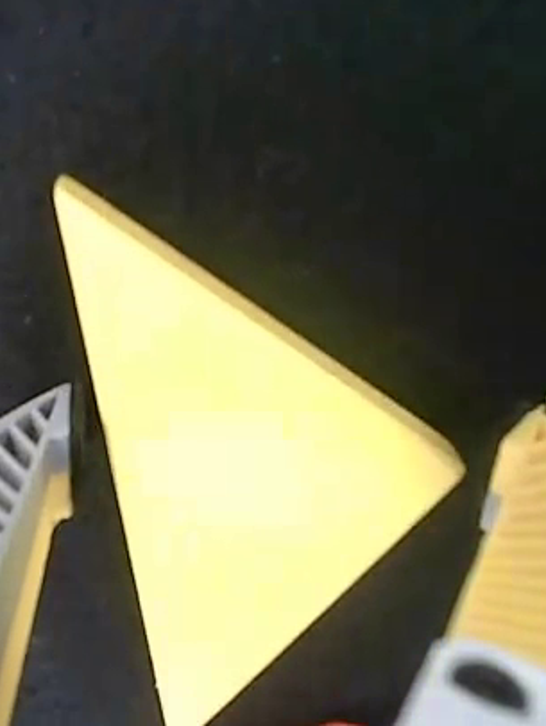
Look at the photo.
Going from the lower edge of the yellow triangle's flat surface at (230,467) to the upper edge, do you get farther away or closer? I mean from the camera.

Closer

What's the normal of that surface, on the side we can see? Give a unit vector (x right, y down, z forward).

x=0.04, y=0.44, z=-0.90

